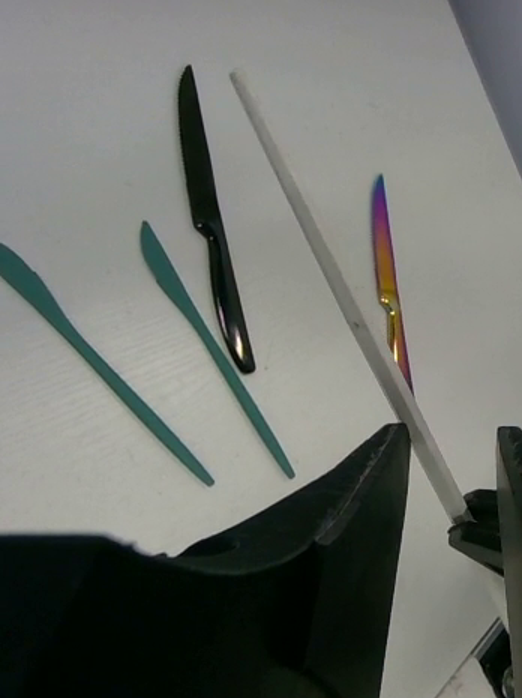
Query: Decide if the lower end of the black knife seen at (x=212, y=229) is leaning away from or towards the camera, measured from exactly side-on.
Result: towards
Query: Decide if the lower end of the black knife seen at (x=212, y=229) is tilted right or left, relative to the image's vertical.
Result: right
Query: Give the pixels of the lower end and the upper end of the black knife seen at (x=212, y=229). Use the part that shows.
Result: (x=243, y=373) and (x=177, y=65)
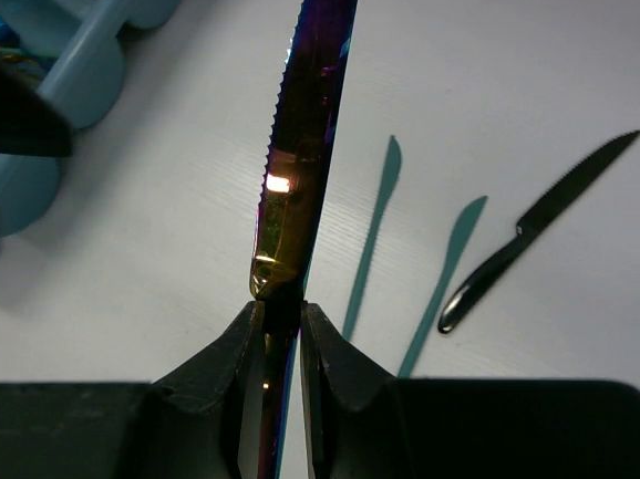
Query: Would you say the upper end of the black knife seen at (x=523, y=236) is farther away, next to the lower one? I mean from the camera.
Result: yes
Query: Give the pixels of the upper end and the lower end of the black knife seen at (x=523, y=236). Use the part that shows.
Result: (x=629, y=125) and (x=435, y=328)
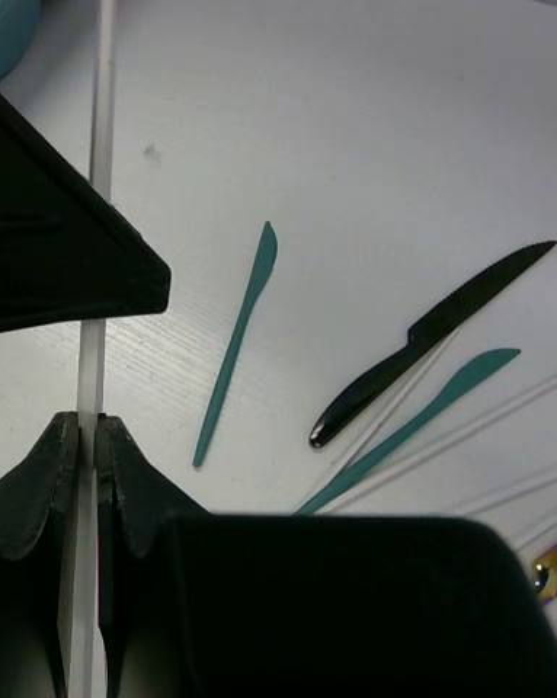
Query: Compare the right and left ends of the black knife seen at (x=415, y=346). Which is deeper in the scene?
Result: right
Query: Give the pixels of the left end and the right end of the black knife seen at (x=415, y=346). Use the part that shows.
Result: (x=307, y=441) and (x=544, y=233)
